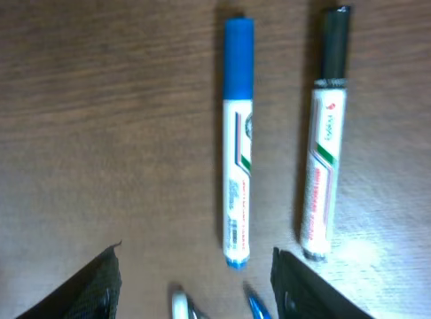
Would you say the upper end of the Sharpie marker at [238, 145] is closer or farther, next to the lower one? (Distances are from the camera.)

Closer

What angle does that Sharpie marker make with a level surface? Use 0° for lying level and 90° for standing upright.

0 degrees

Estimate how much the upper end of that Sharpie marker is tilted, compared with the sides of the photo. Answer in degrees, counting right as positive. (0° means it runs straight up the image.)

1

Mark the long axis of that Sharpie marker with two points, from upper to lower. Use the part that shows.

[239, 18] and [235, 268]

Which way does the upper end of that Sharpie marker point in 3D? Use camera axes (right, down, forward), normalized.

(0.00, -0.96, -0.27)

